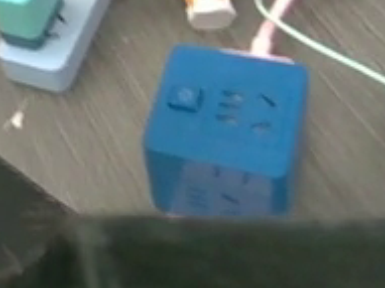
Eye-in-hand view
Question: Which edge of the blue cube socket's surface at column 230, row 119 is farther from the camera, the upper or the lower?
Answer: Upper.

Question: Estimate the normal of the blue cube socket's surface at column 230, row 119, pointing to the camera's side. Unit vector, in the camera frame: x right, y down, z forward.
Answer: (-0.05, -0.51, -0.86)

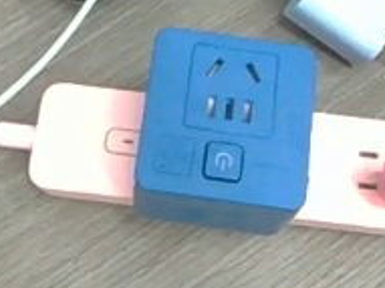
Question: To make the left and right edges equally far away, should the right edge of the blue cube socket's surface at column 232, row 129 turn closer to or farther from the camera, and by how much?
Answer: Turn it 6 deg closer to the camera.

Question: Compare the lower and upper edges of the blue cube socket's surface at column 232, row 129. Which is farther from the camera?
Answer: Upper.

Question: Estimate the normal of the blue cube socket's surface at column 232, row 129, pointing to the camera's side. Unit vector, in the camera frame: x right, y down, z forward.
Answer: (0.05, -0.22, -0.97)

